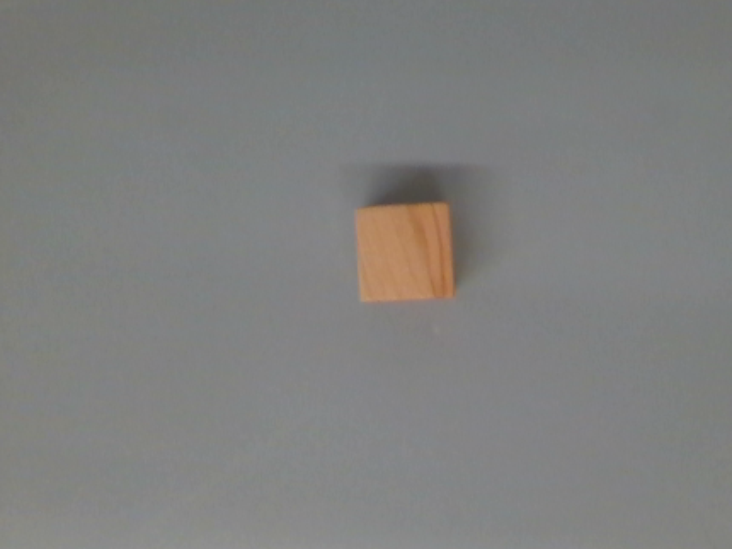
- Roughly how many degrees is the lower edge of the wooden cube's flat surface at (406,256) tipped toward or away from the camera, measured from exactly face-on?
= 0°
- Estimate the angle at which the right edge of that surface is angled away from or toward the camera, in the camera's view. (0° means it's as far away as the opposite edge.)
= 2° toward
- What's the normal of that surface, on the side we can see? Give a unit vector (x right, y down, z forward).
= [-0.07, 0.01, -1.00]
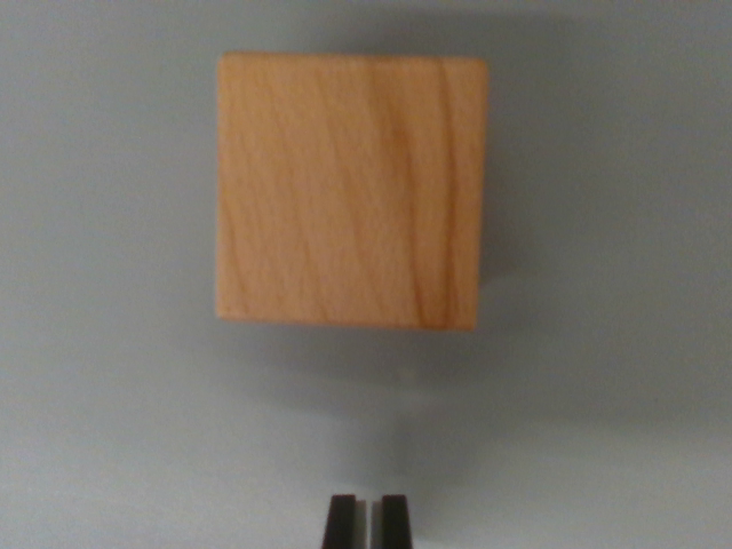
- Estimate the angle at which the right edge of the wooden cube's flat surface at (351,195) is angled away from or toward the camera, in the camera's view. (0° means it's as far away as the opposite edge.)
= 3° toward
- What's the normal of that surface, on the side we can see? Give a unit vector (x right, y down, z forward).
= [-0.03, 0.06, -1.00]
